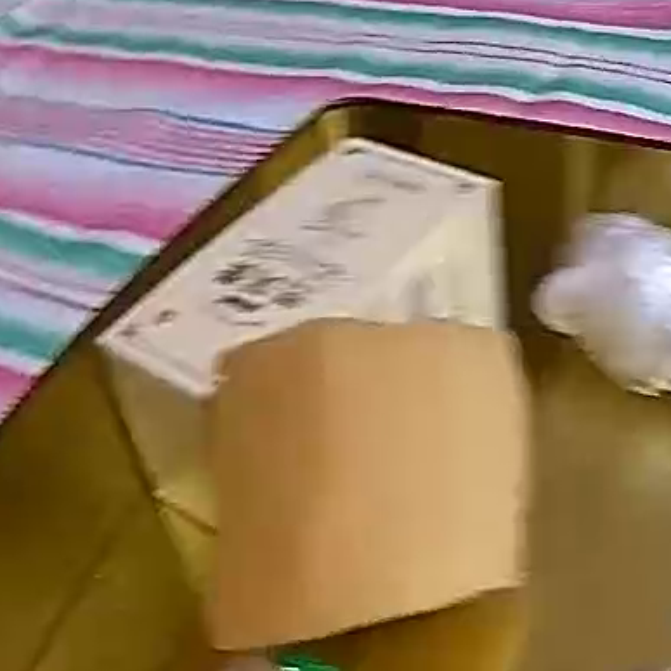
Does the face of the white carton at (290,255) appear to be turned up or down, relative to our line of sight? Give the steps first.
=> Normal (right, down, forward): [-0.19, -0.76, -0.62]
Result: Up
